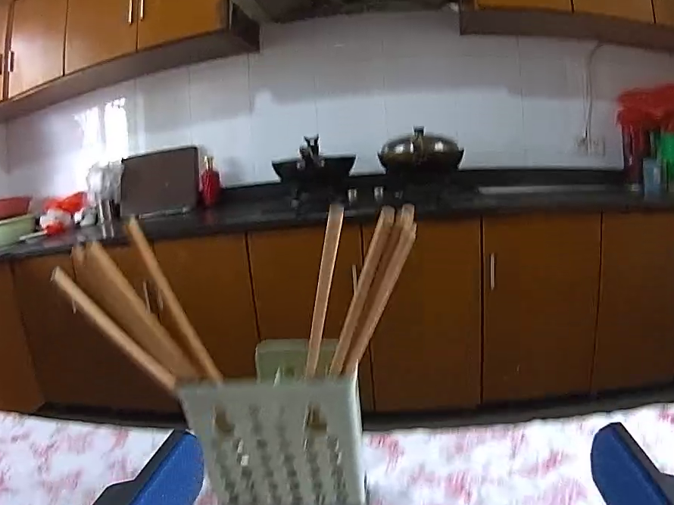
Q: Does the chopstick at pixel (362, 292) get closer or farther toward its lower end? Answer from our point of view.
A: farther
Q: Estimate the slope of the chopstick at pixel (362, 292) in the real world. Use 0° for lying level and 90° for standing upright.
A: 63 degrees
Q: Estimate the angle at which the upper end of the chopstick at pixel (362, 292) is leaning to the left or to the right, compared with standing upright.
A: right by 21 degrees
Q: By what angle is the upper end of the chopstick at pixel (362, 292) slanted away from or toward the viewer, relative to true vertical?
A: toward by 18 degrees
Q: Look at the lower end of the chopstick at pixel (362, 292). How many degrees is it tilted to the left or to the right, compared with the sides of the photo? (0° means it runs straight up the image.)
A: left by 19 degrees
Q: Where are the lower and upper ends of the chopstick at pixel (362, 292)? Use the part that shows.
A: (332, 377) and (392, 207)
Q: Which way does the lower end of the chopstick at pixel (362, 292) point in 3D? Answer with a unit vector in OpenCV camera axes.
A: (-0.26, 0.85, 0.46)
